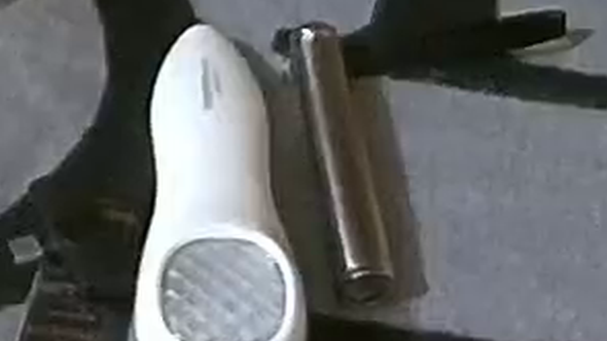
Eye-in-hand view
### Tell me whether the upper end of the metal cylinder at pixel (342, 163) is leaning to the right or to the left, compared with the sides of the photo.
Left.

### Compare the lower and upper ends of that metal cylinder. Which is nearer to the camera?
Lower.

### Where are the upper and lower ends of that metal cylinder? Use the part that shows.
(307, 23) and (376, 302)

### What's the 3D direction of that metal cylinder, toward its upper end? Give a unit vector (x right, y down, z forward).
[-0.16, -0.75, 0.64]

